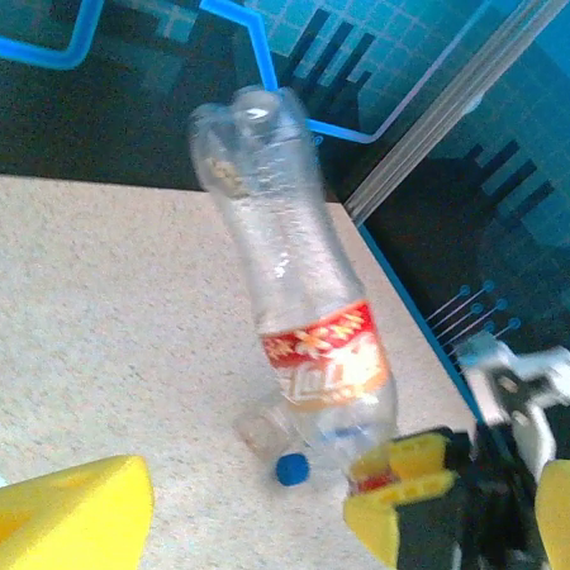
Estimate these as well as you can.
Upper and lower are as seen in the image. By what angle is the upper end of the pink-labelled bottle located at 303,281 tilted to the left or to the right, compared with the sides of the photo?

To the left by 20°

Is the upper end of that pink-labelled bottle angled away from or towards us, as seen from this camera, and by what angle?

Towards us by 2°

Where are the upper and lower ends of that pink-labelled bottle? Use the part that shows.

236,91 and 368,462

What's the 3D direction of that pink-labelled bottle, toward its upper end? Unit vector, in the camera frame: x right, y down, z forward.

(-0.34, -0.94, -0.03)

